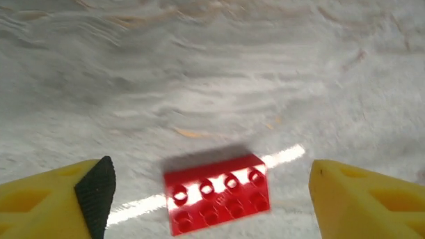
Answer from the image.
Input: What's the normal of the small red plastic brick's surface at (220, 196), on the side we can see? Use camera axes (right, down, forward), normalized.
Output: [0.30, 0.15, -0.94]
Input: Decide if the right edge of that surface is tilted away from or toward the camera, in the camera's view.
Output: Away
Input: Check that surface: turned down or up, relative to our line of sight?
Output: Down
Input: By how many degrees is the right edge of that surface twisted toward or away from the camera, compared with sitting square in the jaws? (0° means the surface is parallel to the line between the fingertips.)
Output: Away by 17°
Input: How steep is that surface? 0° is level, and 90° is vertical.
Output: 3°
